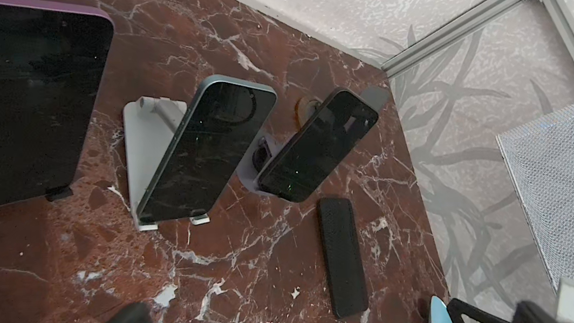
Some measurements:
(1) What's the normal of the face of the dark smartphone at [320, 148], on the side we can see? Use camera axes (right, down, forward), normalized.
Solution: (0.25, 0.67, -0.70)
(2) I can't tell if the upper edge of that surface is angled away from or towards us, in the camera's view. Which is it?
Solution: Towards
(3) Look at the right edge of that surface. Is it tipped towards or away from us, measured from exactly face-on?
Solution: Away
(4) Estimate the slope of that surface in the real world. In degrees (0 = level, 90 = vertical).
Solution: 65°
